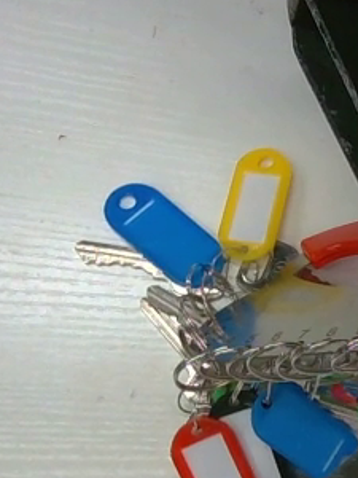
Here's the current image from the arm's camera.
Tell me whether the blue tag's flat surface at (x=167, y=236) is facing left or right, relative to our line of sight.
left
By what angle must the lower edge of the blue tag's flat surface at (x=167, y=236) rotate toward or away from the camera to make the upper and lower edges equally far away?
turn it away from the camera by 20 degrees
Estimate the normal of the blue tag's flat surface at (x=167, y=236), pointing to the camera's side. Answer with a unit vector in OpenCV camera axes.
[-0.14, -0.34, -0.93]
